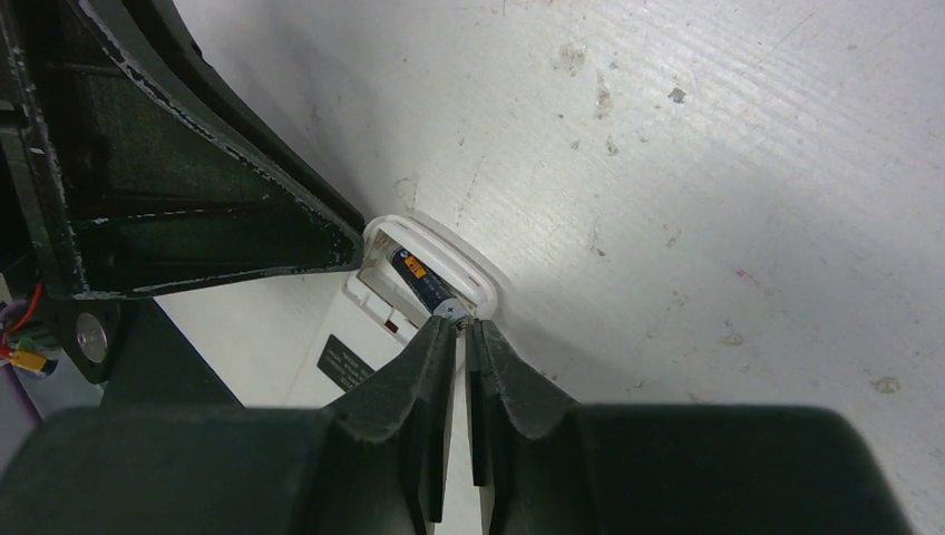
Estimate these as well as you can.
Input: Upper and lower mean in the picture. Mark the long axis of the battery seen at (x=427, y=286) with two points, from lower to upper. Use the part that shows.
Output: (x=462, y=321) and (x=392, y=250)
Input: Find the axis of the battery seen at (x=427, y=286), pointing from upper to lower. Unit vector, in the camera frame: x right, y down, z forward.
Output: (0.67, 0.61, -0.43)
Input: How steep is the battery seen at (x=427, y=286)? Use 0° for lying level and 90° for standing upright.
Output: 11°
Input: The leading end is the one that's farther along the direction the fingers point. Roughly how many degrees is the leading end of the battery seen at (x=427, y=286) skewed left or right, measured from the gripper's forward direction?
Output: left by 42°
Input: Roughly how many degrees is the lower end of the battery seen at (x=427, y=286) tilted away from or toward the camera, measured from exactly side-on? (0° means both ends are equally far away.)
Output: toward by 28°
